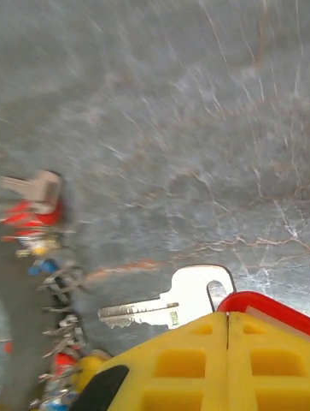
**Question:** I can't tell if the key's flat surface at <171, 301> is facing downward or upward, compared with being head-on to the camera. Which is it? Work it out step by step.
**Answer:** Normal (right, down, forward): [-0.56, 0.15, -0.81]
Result: down

